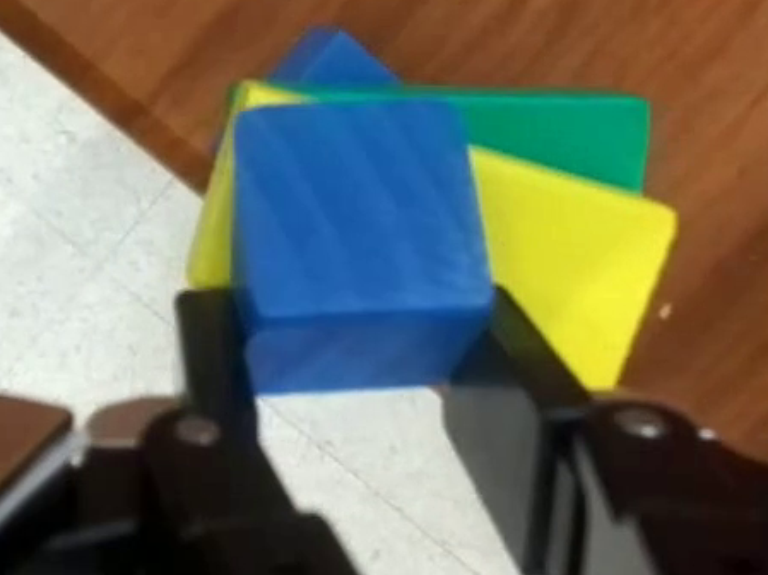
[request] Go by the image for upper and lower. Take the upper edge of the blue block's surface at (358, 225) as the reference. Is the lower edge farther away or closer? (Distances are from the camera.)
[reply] Closer
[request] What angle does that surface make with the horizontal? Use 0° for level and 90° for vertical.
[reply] 37°
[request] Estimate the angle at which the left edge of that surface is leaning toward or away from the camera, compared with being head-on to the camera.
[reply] Toward the camera by 3°
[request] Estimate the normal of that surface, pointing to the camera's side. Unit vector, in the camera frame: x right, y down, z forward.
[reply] (0.07, -0.40, -0.91)
